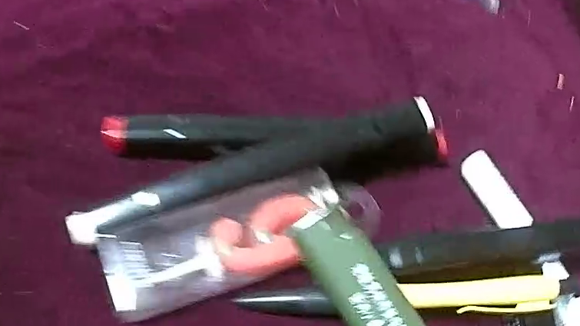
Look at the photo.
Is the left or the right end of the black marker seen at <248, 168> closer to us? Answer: left
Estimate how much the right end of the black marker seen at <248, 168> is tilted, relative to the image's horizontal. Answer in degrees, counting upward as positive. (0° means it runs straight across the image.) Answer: 17
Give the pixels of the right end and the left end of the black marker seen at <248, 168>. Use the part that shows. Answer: <432, 116> and <67, 229>
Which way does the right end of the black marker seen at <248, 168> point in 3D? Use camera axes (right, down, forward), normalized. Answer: [0.91, -0.28, 0.31]
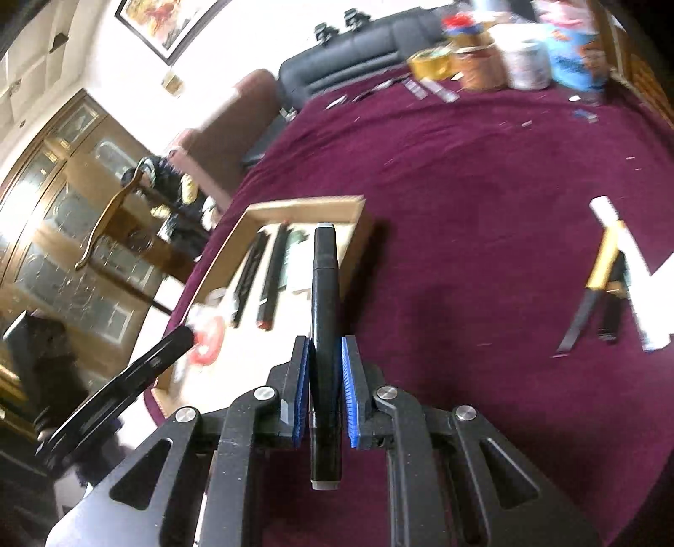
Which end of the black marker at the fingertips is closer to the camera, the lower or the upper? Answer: lower
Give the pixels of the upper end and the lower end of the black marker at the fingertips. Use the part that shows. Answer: <325, 222> and <326, 490>
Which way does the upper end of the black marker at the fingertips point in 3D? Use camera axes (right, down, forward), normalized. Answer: [-0.03, -0.85, 0.52]
